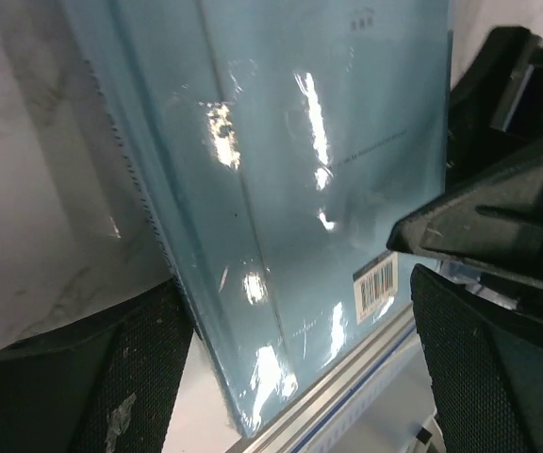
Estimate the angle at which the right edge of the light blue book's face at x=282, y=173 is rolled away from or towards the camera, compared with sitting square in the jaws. away by 41°
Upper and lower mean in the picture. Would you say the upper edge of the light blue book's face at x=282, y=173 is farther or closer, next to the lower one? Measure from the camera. closer
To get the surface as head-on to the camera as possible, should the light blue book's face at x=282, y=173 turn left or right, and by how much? turn it left by 38°
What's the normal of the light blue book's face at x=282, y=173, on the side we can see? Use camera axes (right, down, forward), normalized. x=0.59, y=0.29, z=-0.76
